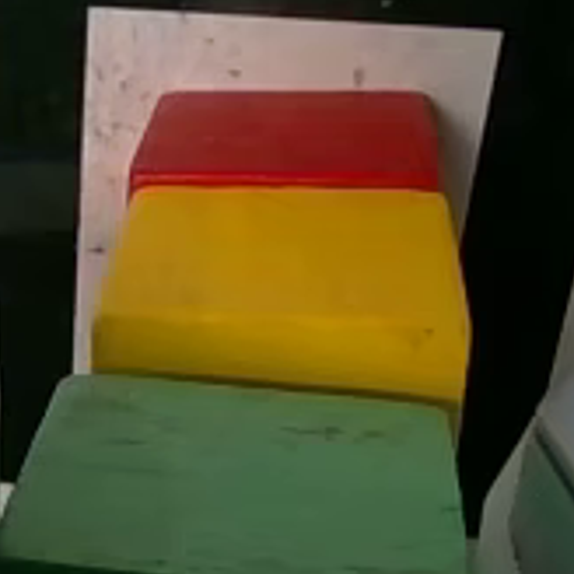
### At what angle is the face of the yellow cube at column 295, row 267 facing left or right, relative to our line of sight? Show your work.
Normal (right, down, forward): [0.05, -0.89, -0.45]
Result: 7° right.

